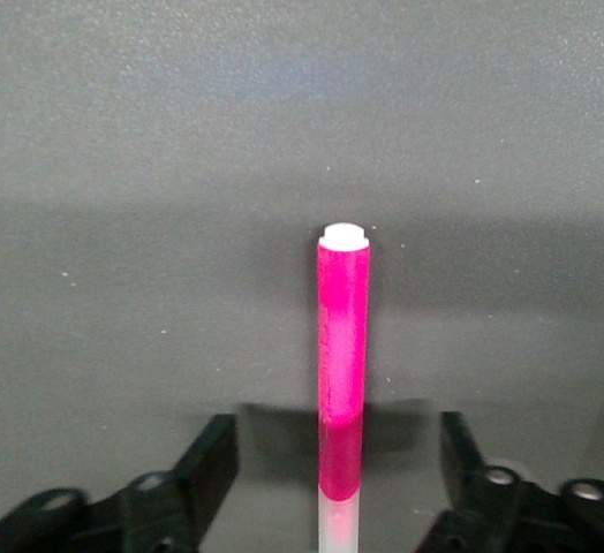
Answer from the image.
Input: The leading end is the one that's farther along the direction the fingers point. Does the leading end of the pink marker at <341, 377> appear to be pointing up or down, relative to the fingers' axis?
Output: Down.
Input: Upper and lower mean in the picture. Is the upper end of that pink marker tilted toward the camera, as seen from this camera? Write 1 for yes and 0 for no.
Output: 1
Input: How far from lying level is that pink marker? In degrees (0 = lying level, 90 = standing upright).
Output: 4°.
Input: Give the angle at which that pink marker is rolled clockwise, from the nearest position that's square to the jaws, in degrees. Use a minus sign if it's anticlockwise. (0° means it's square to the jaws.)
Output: 4
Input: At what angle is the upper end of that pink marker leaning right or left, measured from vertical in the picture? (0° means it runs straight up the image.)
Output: 1° right.
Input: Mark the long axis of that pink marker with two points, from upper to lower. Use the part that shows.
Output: <345, 223> and <338, 552>
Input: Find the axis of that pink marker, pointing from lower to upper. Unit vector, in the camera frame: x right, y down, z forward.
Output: x=-0.01, y=-0.94, z=-0.35
